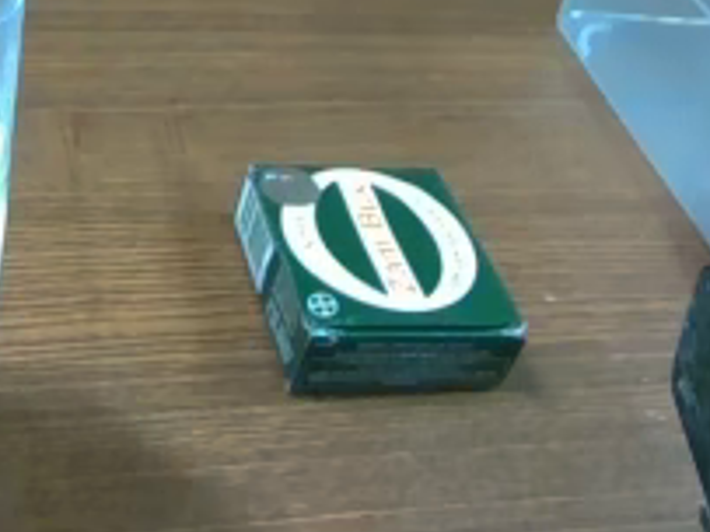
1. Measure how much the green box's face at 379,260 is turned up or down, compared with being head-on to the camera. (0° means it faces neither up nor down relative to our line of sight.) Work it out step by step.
Normal (right, down, forward): x=0.27, y=-0.68, z=-0.68
Result: 46 deg up
